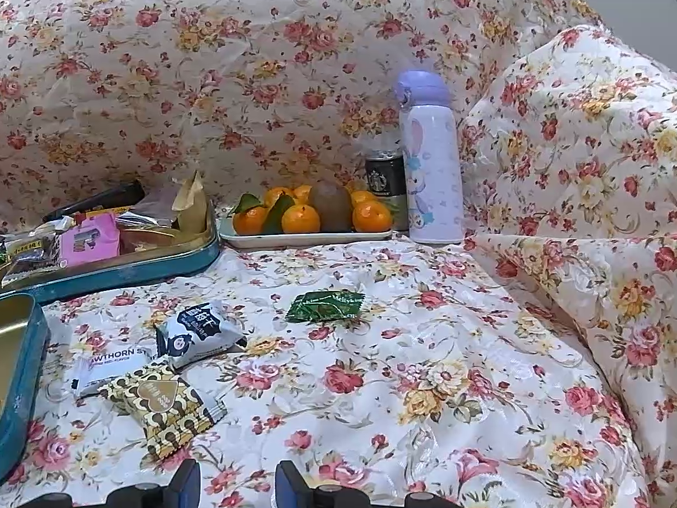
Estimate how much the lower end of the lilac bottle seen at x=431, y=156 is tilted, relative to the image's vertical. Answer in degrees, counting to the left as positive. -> -6
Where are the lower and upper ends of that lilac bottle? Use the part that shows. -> x=436, y=243 and x=419, y=70
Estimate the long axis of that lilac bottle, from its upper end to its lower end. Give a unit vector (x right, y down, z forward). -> (0.05, 0.99, 0.13)
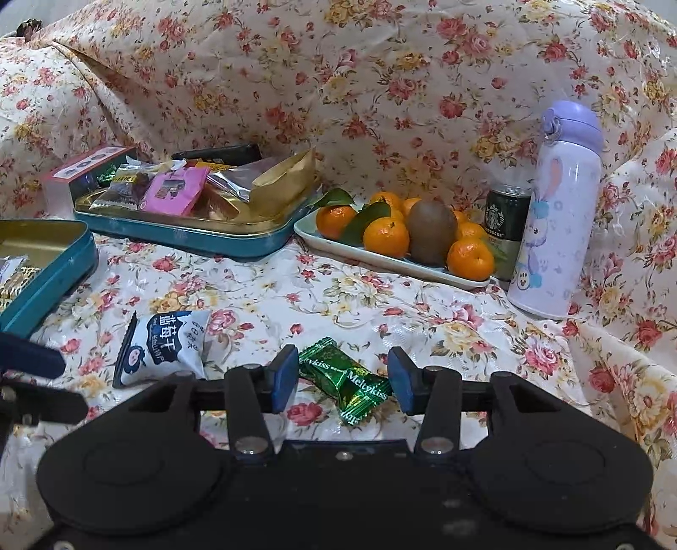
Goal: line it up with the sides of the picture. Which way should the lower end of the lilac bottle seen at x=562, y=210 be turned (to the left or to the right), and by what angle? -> Turn it 12° right
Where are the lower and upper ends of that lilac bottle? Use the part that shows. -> x=532, y=315 and x=575, y=102
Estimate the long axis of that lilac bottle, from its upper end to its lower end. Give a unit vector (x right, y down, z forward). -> (-0.18, 0.95, 0.27)
